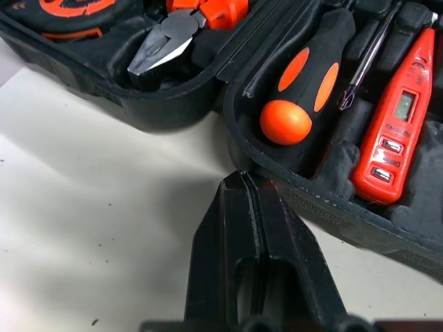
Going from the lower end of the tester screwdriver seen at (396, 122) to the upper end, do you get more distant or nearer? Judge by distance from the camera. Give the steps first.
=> Ends: upper (430, 28); lower (368, 201)
Axis, lower to upper (right, down, forward): (0.50, -0.78, 0.37)
Result: more distant
